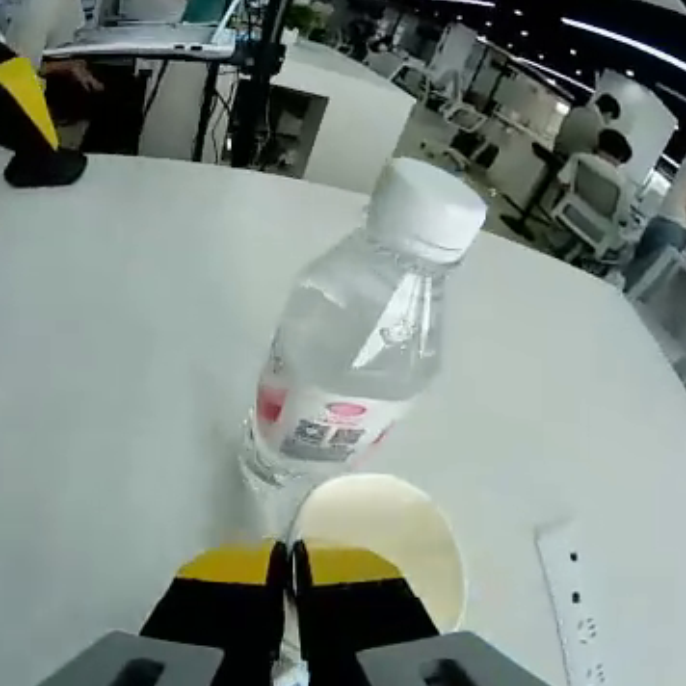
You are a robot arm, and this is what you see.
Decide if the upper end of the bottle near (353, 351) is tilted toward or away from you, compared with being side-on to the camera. Toward me
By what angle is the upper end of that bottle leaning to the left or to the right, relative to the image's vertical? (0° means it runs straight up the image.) 29° to the right
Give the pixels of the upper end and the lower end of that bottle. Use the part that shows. (448, 172) and (247, 526)
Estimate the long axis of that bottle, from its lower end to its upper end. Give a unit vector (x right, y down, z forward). x=0.40, y=-0.74, z=-0.53
